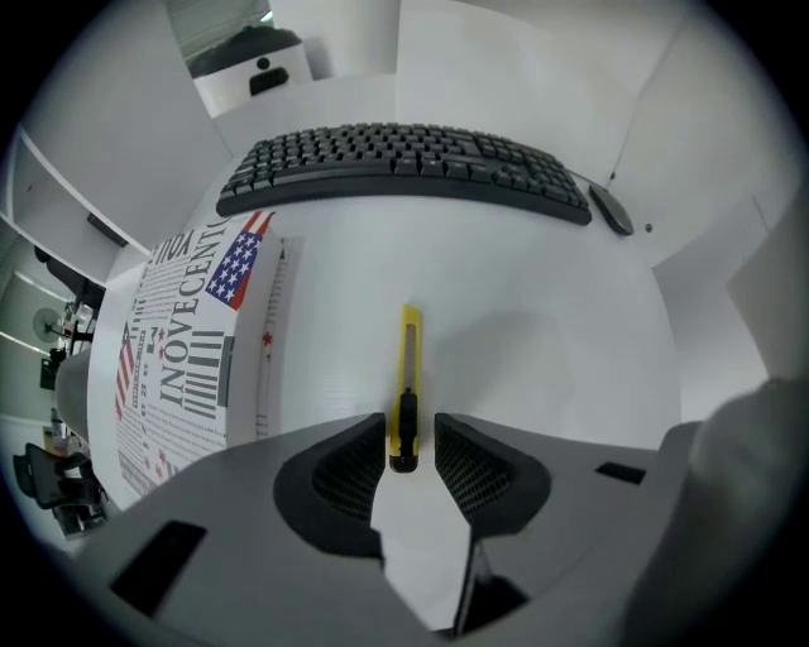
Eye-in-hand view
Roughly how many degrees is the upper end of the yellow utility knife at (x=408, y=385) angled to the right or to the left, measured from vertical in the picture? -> 4° to the right
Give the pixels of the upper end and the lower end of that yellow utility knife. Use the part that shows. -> (x=414, y=305) and (x=401, y=472)
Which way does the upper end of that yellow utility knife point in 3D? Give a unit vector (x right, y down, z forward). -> x=0.08, y=-0.91, z=0.40
